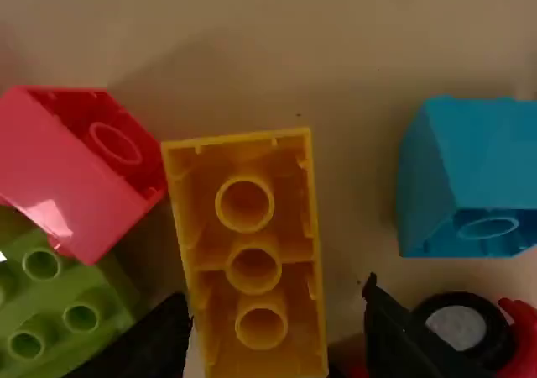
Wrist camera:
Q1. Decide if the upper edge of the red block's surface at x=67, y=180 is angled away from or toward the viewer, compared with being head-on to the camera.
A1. toward the viewer

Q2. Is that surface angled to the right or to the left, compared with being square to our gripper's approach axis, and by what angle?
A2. to the right by 4°

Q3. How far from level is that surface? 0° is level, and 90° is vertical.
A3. 7°

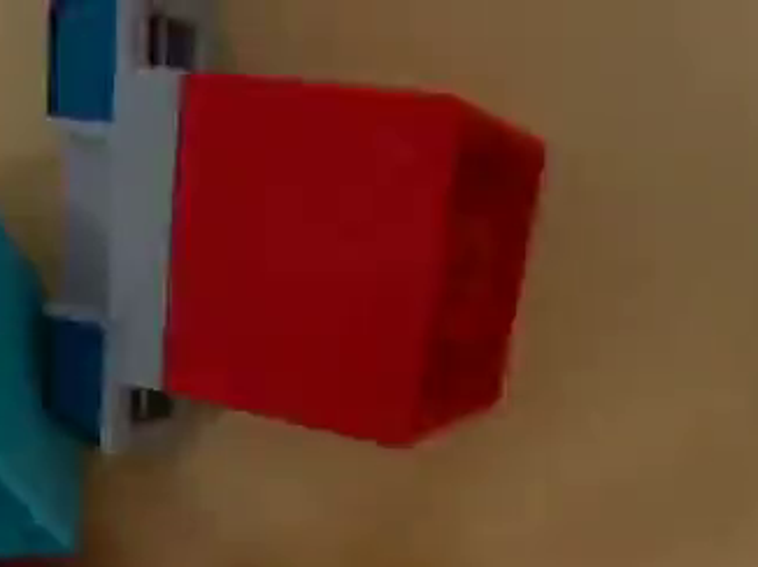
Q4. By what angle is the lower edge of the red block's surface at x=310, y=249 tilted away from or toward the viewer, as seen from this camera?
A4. 0°

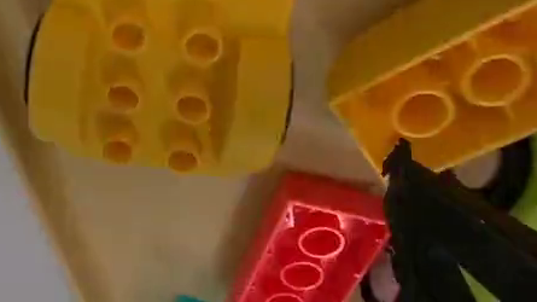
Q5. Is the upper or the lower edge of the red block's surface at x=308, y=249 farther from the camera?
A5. the lower edge

